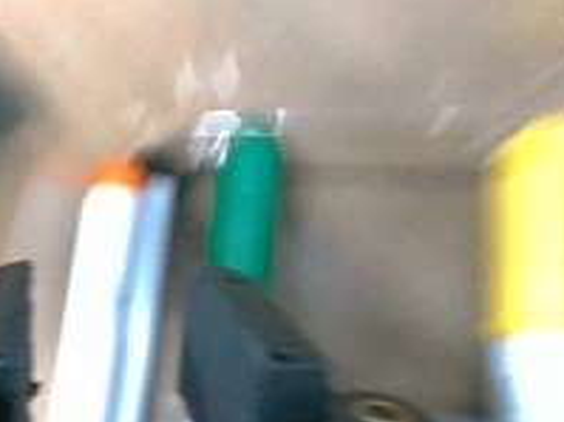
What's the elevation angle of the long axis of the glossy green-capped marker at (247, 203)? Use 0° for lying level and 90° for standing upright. 10°
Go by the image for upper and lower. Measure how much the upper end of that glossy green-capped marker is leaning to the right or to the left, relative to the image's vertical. 7° to the right
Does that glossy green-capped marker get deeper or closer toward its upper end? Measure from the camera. deeper
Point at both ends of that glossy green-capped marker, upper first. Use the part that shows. (257, 120) and (237, 282)
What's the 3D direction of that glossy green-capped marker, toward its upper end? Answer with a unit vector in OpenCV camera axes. x=0.08, y=-0.91, z=0.40
